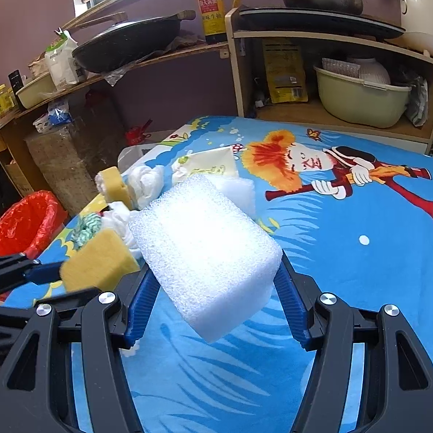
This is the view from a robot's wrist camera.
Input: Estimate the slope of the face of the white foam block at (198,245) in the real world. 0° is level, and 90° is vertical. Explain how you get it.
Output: Normal (right, down, forward): (-0.13, -0.64, -0.76)
Up: (-0.15, -0.67, -0.72)
Result: 3 degrees.
